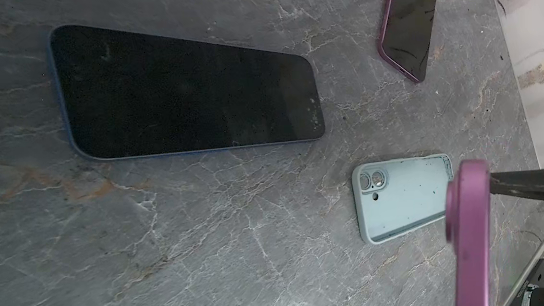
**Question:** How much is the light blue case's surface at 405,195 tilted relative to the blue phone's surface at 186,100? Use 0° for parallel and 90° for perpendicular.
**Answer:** 1°

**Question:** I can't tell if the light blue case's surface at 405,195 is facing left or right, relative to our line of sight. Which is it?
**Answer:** right

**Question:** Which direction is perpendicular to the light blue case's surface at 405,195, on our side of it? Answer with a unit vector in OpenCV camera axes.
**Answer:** [0.40, -0.20, -0.89]

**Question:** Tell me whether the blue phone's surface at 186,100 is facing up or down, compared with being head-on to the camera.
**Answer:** up

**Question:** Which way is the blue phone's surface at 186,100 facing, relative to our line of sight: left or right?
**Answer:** right

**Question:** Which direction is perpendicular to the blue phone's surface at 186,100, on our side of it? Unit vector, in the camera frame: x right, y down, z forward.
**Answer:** [0.42, -0.19, -0.89]

